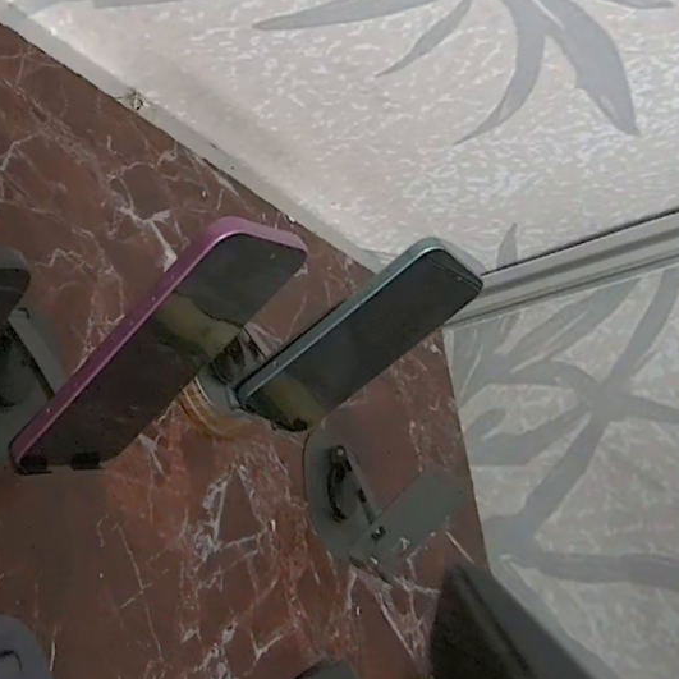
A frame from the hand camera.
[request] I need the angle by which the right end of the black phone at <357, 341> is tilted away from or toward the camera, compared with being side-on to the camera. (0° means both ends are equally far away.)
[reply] toward the camera by 16 degrees
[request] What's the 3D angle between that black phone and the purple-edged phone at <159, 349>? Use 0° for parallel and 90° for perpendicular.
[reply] 4 degrees
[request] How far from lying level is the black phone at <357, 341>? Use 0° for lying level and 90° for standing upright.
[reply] 69 degrees
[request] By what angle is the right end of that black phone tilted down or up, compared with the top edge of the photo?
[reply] up by 39 degrees
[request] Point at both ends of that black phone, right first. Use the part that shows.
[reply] <464, 255> and <252, 425>
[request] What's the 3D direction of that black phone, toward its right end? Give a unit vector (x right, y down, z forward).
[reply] [0.76, -0.59, -0.28]
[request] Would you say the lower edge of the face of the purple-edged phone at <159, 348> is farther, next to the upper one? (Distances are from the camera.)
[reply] yep
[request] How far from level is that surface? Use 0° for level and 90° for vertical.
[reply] 65 degrees
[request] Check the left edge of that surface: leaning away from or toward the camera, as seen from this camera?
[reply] toward the camera
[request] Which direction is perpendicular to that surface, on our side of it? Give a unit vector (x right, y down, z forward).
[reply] [0.56, 0.76, -0.33]
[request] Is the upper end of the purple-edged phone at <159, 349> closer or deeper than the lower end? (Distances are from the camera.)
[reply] closer
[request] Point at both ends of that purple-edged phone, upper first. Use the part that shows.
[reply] <283, 220> and <29, 485>
